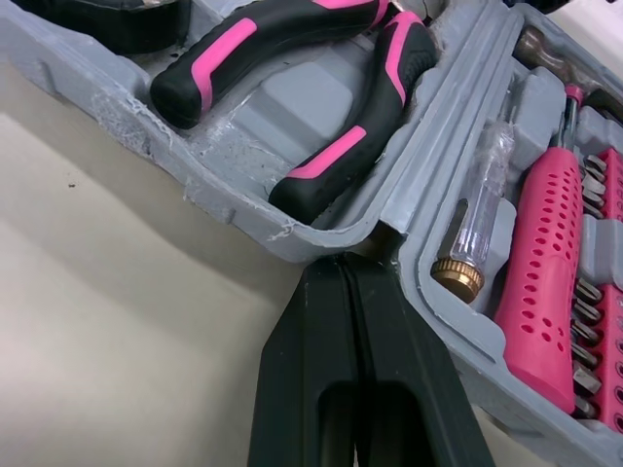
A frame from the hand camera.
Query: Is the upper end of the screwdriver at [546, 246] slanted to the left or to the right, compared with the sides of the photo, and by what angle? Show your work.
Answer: Ends: upper [568, 86]; lower [524, 401]
Result: 8 deg right
